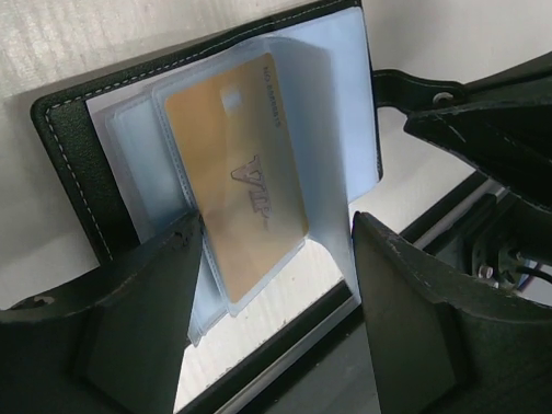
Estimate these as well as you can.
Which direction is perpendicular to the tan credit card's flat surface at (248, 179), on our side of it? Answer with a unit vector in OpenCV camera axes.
(0.65, 0.23, -0.73)
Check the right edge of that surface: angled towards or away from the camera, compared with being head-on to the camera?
Away.
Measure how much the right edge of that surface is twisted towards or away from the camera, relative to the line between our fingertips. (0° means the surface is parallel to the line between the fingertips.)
Away by 41°.
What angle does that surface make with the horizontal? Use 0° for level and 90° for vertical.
2°.
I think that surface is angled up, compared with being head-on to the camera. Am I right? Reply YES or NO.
NO
